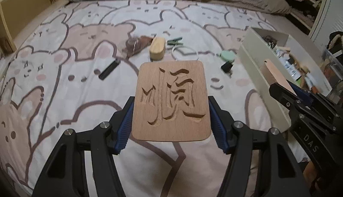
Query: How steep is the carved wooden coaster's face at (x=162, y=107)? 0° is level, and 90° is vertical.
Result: 13 deg
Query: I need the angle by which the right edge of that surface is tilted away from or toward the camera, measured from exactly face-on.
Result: 6 deg toward
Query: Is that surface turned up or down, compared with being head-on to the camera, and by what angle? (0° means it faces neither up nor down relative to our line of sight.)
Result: 18 deg up
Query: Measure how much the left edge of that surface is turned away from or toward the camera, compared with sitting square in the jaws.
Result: 4 deg away
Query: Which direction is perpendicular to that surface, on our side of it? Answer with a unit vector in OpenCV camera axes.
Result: [-0.05, -0.37, -0.93]
